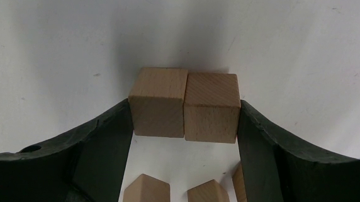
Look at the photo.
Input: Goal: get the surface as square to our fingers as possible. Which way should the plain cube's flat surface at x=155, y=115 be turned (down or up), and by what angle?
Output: Turn it down by 20°.
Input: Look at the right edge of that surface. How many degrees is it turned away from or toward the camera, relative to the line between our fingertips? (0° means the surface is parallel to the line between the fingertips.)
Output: Toward by 2°.
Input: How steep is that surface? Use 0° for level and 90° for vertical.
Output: 8°.
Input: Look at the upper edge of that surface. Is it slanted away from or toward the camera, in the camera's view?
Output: Toward.
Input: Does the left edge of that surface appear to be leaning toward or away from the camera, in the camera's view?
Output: Away.
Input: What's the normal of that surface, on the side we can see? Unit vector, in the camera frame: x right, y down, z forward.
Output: (-0.09, 0.60, -0.80)
